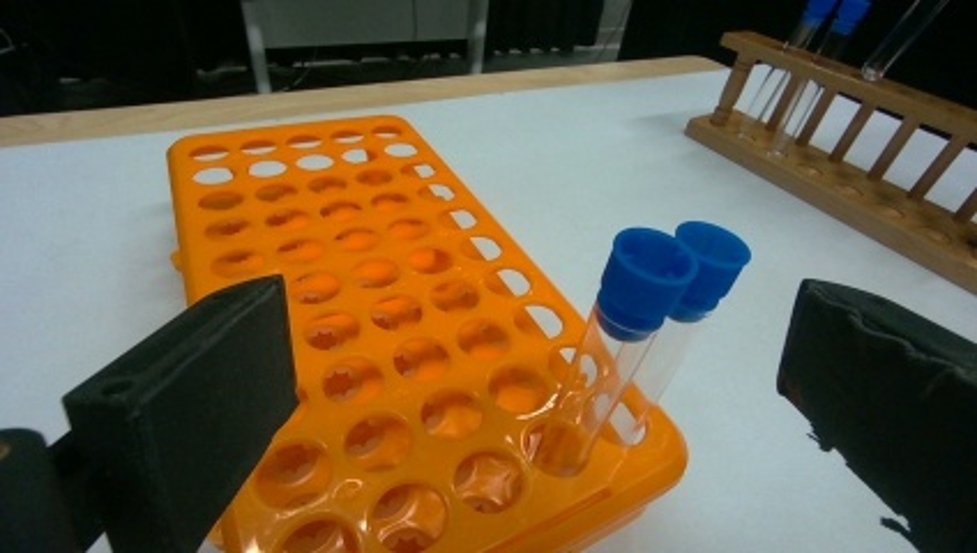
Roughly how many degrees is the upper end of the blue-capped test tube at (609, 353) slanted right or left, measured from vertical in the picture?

Right by 26 degrees.

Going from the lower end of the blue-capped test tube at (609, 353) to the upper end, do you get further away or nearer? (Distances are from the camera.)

Nearer.

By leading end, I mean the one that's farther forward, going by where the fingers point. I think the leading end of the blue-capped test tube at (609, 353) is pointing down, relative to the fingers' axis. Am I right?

Yes.

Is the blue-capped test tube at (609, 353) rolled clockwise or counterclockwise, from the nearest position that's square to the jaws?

Clockwise.

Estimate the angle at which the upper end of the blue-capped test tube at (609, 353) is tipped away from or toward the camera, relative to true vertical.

Toward by 2 degrees.

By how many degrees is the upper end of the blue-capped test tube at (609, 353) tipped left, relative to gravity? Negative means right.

-2

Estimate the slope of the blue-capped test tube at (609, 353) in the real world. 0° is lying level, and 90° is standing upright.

87 degrees.

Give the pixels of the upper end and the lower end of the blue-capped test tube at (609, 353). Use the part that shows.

(666, 233) and (550, 474)

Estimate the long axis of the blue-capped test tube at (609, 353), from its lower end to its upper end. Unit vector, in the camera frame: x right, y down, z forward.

x=0.13, y=-0.71, z=-0.69

